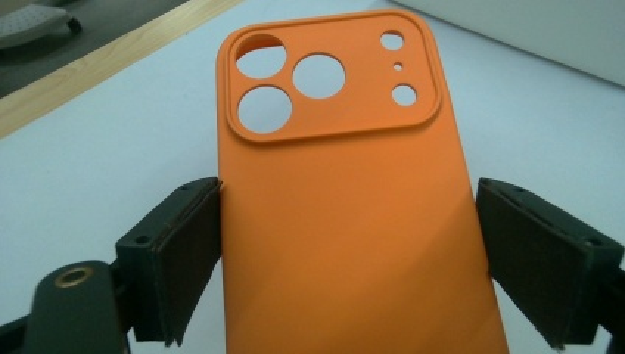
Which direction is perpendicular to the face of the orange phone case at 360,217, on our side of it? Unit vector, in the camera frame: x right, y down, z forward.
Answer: (-0.04, -0.21, -0.98)
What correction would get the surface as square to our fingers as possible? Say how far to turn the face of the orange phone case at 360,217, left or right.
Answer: Turn it 2 degrees right
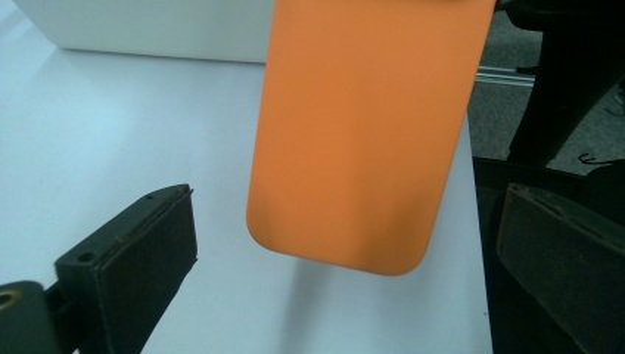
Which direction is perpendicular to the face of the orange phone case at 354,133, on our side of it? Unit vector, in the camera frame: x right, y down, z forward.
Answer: (-0.12, 0.22, -0.97)
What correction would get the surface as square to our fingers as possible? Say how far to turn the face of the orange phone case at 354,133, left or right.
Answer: Turn it 7 degrees right
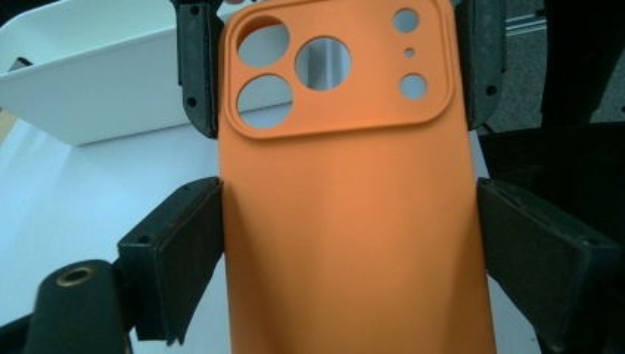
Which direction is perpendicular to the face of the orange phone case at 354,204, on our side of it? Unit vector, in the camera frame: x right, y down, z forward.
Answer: (-0.11, -0.10, -0.99)
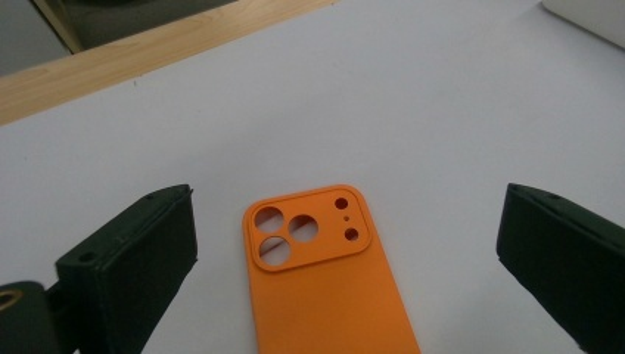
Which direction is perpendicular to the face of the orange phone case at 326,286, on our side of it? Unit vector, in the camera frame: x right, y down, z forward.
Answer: (-0.01, -0.51, -0.86)
